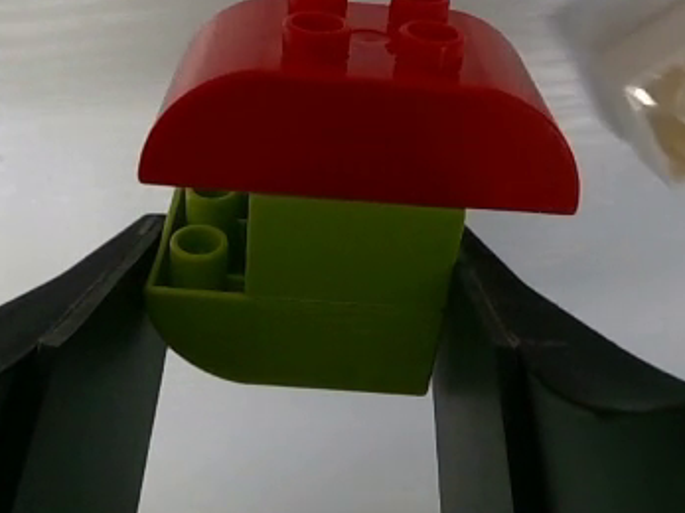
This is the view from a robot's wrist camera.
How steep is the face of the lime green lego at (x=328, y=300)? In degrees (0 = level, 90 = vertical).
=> 7°
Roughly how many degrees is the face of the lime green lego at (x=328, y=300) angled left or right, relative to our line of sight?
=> 1° left
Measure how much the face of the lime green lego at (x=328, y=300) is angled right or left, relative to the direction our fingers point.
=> 0°
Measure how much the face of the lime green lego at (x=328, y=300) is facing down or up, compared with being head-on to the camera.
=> 40° down
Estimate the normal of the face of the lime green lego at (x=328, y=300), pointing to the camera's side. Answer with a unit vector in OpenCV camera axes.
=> (0.01, 0.60, -0.80)
